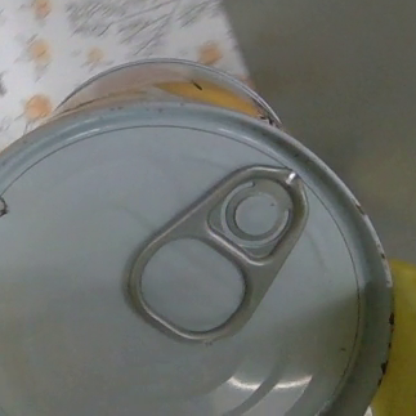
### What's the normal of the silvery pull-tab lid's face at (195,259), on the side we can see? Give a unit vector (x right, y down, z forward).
x=0.16, y=0.31, z=-0.94

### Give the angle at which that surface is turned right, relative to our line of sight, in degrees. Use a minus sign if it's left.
8

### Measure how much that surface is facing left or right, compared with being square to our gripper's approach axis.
4 degrees right

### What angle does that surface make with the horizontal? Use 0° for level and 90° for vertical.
17 degrees

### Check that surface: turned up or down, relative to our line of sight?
down

